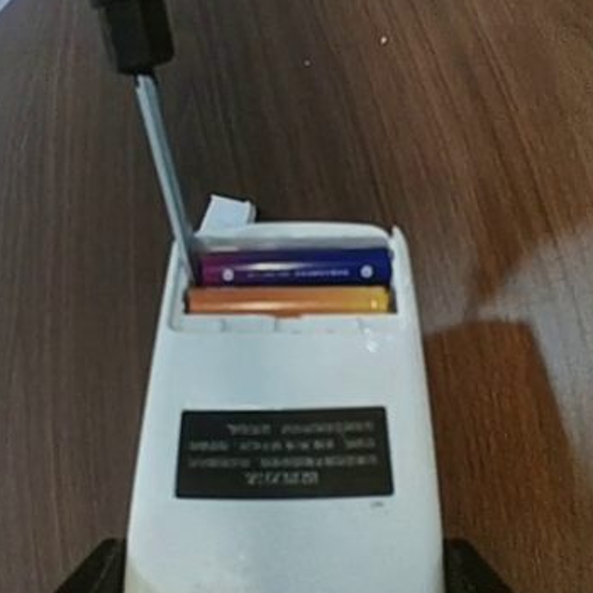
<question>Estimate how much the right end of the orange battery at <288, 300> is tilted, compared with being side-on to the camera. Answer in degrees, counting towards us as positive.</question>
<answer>0</answer>
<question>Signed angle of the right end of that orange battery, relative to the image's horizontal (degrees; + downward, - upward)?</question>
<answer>0</answer>
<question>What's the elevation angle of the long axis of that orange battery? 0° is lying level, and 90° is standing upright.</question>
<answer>35°.</answer>
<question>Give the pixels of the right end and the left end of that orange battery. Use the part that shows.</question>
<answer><388, 300> and <188, 300></answer>
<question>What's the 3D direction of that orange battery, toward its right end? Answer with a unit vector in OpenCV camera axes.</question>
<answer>[1.00, 0.00, 0.01]</answer>
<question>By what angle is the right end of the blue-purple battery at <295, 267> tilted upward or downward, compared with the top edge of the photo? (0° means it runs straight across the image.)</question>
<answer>1° upward.</answer>
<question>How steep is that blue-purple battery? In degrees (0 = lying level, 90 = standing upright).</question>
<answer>33°.</answer>
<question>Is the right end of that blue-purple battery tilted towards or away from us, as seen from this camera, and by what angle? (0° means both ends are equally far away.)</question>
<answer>1° towards us.</answer>
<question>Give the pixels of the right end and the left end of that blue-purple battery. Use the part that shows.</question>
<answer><390, 265> and <200, 269></answer>
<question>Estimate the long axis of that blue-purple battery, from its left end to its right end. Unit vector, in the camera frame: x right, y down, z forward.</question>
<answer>[1.00, -0.02, -0.02]</answer>
